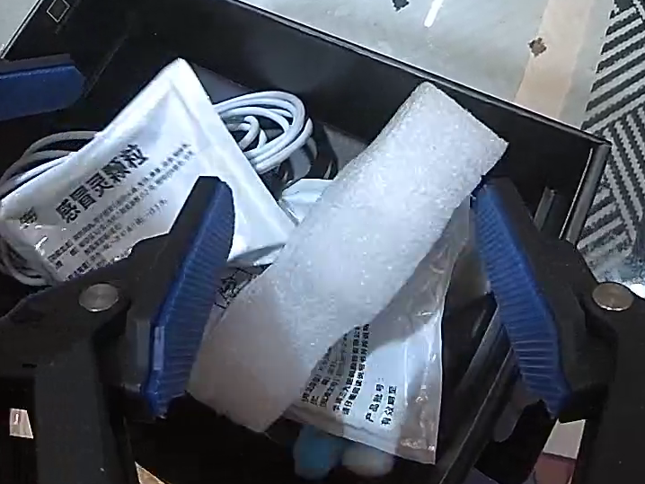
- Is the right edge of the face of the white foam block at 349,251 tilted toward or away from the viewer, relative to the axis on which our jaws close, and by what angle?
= toward by 3 degrees
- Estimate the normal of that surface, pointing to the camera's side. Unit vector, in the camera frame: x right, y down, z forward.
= x=-0.11, y=0.10, z=-0.99
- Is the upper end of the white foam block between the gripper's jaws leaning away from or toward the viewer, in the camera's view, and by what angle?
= toward by 10 degrees
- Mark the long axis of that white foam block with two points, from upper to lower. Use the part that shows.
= 470,114 and 205,406
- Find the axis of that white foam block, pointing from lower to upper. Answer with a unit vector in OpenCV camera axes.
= x=0.65, y=-0.74, z=-0.15
